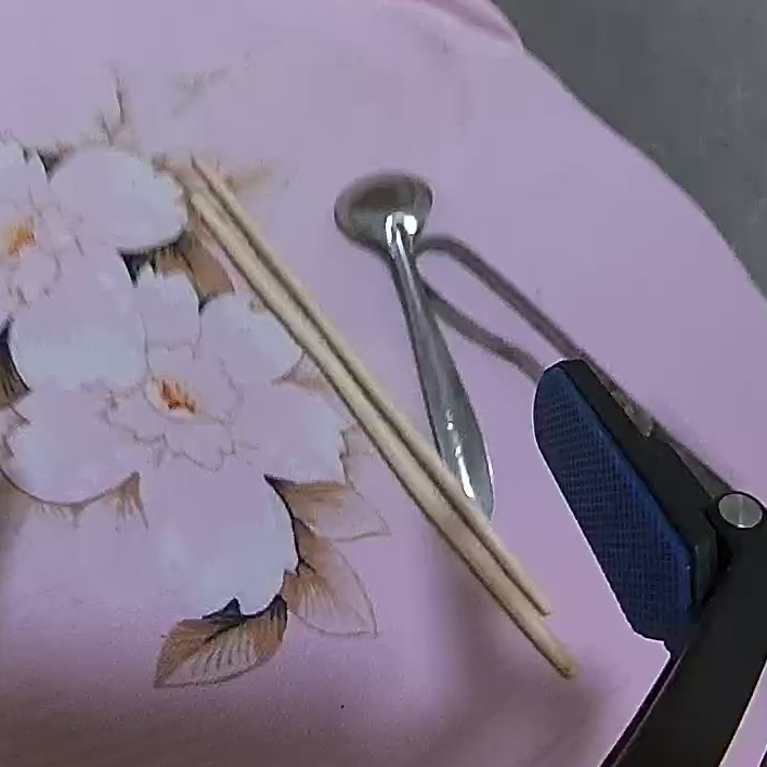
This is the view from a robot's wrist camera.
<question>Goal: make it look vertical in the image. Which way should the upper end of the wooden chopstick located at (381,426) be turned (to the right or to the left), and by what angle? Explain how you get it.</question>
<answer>Ends: upper (187,168); lower (577,672)
Result: turn it 38 degrees to the right</answer>
